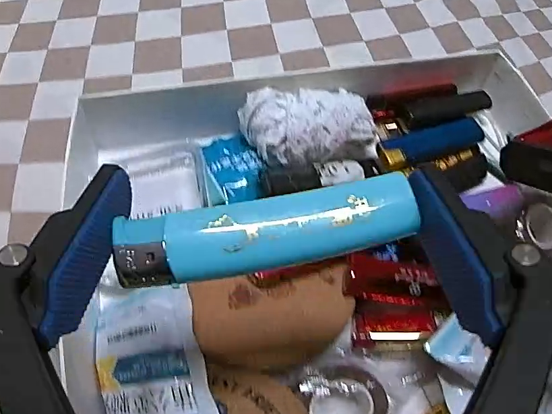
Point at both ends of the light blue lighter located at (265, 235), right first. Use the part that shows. (415, 197) and (113, 257)
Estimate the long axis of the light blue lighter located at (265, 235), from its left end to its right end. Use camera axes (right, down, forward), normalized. (0.97, -0.20, 0.11)
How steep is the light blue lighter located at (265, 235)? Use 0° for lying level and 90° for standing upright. 5 degrees
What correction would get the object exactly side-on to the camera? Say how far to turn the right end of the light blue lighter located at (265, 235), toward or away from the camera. turn it toward the camera by 5 degrees
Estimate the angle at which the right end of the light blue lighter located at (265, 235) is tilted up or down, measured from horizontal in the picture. up by 11 degrees
